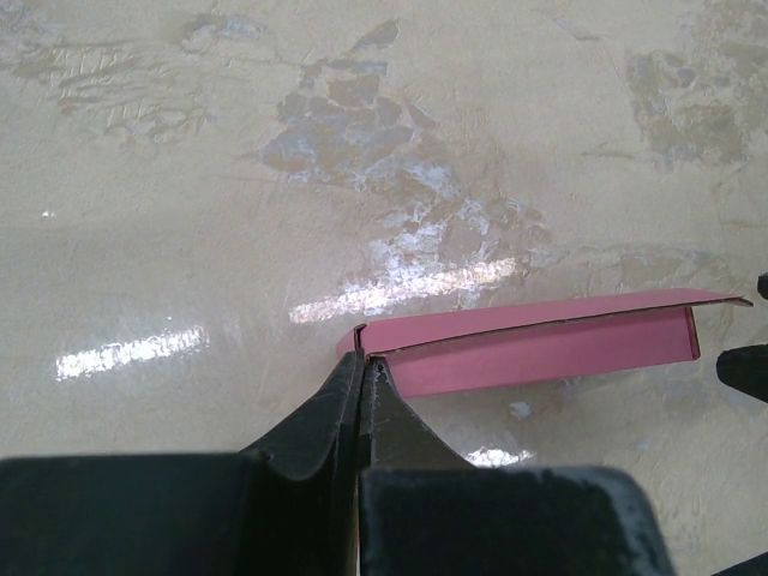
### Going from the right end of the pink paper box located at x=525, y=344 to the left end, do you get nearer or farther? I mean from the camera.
nearer

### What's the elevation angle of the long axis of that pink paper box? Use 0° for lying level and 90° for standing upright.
1°

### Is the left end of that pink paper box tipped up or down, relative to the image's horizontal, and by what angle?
5° down

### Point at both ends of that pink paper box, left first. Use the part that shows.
x=338, y=361 and x=755, y=322

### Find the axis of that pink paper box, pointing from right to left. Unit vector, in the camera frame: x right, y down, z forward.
(-0.98, 0.06, -0.17)

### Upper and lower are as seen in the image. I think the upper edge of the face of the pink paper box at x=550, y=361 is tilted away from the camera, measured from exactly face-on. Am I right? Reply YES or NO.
NO

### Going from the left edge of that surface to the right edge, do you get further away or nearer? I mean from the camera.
further away

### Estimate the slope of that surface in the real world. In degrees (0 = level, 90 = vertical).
21°

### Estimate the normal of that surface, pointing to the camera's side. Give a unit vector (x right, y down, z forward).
(0.20, 0.16, -0.97)

